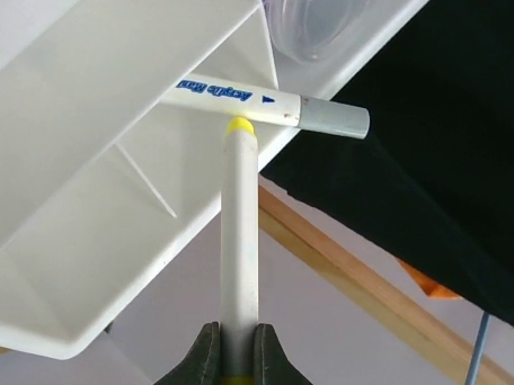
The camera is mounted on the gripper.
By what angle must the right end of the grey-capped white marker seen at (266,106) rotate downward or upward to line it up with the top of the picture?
turn it 11 degrees up
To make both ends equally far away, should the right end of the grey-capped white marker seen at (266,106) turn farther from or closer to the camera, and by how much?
turn it 16 degrees closer to the camera
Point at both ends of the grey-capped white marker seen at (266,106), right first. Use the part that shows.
(368,127) and (162,85)
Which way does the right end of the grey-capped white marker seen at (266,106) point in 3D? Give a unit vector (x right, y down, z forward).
x=0.95, y=0.13, z=0.28
